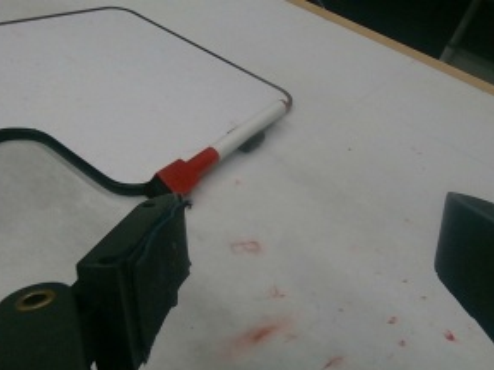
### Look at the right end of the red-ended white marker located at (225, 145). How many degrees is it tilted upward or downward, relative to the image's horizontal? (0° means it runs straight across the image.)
Up by 35 degrees

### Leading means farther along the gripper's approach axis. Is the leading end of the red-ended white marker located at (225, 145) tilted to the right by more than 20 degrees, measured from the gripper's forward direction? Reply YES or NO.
YES

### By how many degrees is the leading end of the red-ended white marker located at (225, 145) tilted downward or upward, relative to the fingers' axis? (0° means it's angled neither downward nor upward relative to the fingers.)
Up by 22 degrees

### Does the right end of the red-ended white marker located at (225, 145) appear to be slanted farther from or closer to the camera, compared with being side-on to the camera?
Farther

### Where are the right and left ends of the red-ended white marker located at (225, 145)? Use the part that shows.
(288, 101) and (163, 190)

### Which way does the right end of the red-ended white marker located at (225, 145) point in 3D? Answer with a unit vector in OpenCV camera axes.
[0.59, -0.51, 0.63]

